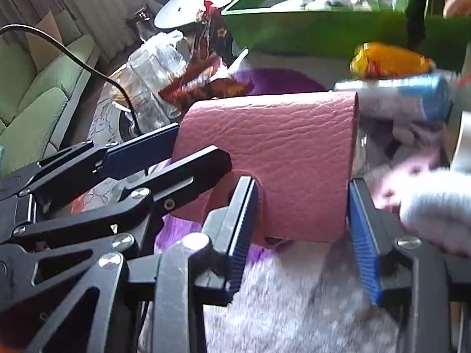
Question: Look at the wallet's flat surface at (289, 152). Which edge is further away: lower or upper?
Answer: Upper

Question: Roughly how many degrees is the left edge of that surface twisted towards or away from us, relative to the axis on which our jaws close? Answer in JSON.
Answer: {"direction": "away", "degrees": 20}

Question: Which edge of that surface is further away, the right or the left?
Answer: Left

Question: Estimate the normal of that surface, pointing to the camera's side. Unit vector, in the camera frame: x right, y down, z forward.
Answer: (-0.52, -0.27, -0.81)

